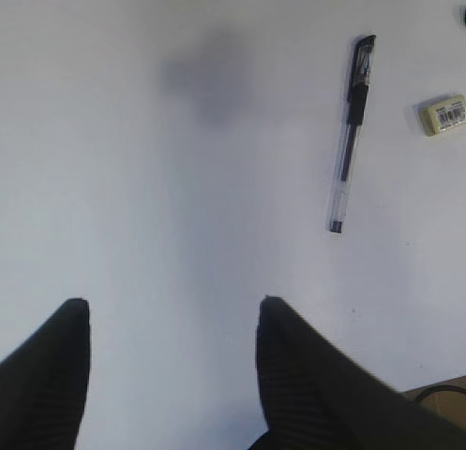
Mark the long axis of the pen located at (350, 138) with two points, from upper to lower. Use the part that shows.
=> (367, 36) and (335, 232)
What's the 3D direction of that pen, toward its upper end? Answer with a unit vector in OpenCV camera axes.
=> [0.14, -0.98, -0.10]
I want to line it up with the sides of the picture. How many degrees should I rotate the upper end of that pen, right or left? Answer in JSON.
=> {"turn": "left", "degrees": 9}
